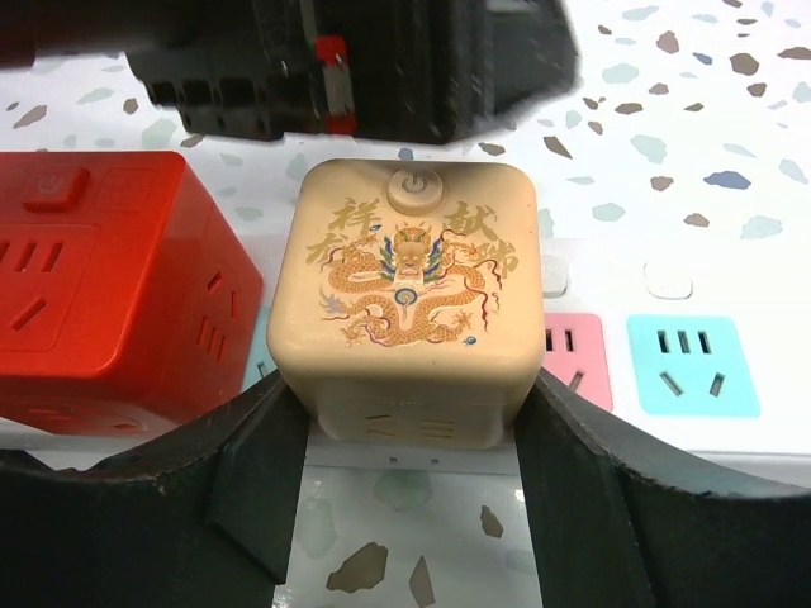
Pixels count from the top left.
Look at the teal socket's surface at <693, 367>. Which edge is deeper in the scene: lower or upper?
Upper
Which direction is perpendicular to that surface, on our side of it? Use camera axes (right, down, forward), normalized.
x=-0.05, y=-0.48, z=-0.88
